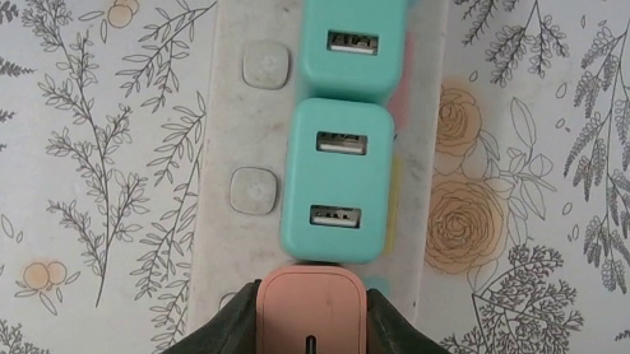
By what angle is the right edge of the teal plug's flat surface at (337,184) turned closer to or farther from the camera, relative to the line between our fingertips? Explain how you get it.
Normal (right, down, forward): (0.05, -0.10, -0.99)
Line between the fingertips: (1.00, 0.00, -0.01)
Result: farther by 4 degrees
